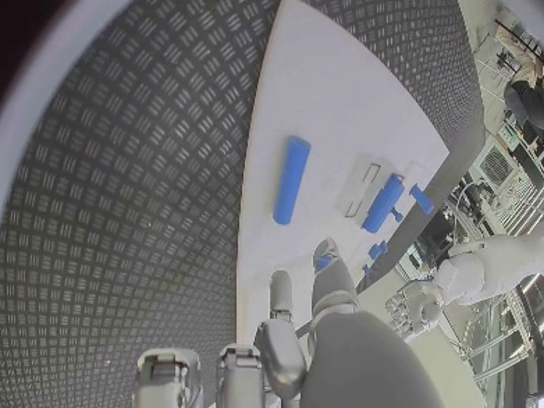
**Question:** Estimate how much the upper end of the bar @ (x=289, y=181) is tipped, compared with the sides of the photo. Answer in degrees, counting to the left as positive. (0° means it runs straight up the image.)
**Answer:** -14

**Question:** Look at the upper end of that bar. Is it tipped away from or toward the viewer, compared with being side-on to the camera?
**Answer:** Toward.

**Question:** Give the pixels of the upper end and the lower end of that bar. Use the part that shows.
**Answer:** (x=300, y=137) and (x=279, y=224)

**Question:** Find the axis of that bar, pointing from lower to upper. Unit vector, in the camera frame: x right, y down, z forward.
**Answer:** x=0.18, y=-0.85, z=-0.50

